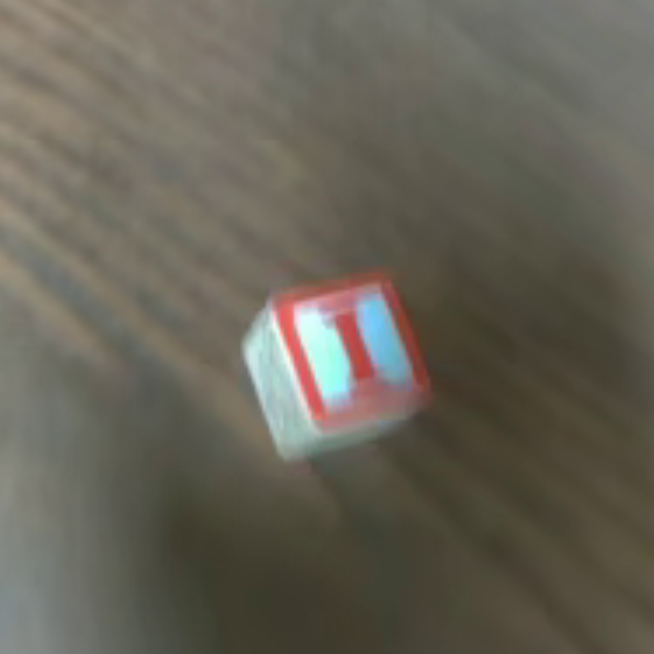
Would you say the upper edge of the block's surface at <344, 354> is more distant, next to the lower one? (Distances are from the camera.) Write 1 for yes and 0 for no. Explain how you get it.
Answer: Normal (right, down, forward): x=0.28, y=-0.31, z=-0.91
Result: 1
